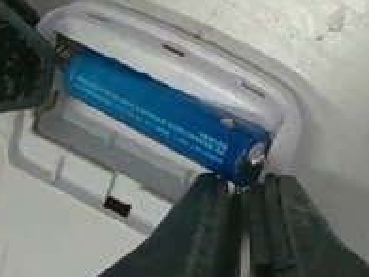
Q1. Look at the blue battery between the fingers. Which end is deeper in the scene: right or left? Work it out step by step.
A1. Ends: left column 63, row 62; right column 259, row 164
Axis, right to left (right, down, forward): x=-0.85, y=-0.45, z=0.28
Result: left

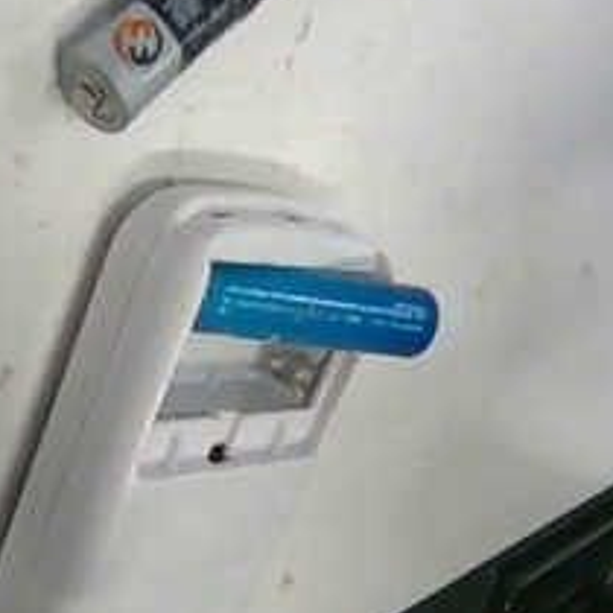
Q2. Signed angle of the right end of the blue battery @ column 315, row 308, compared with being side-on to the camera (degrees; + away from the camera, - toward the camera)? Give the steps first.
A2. Ends: right column 435, row 324; left column 199, row 293
Axis, left to right (right, down, forward): x=0.70, y=0.11, z=0.71
Result: 46

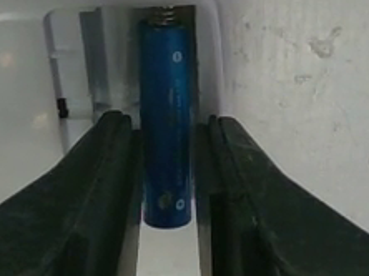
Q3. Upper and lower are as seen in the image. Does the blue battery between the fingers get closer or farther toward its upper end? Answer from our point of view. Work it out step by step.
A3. Ends: upper column 164, row 9; lower column 168, row 228
Axis, lower to upper (right, down, forward): x=-0.01, y=-0.91, z=-0.41
Result: closer

